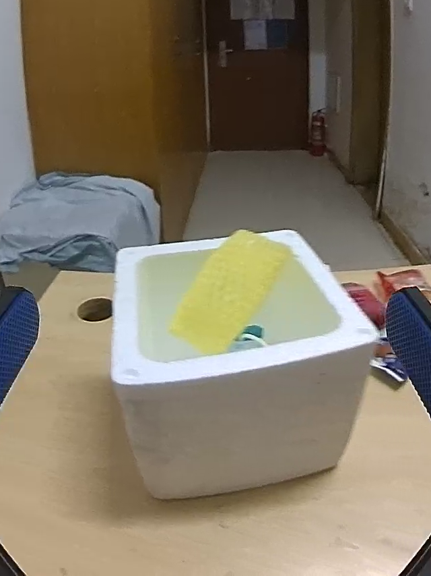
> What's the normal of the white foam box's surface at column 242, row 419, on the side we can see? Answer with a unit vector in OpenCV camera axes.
[0.17, 0.54, -0.83]
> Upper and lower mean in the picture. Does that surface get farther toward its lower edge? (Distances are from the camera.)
Yep
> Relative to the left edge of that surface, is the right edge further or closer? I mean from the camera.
Further
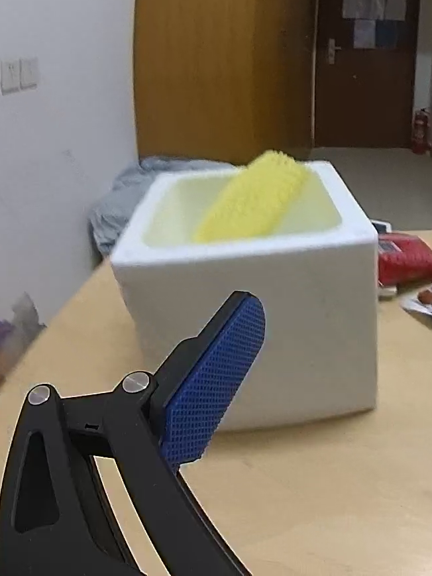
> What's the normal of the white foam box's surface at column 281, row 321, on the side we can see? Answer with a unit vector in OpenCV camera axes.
[-0.06, 0.54, -0.84]
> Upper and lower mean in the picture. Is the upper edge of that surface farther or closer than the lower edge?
Closer
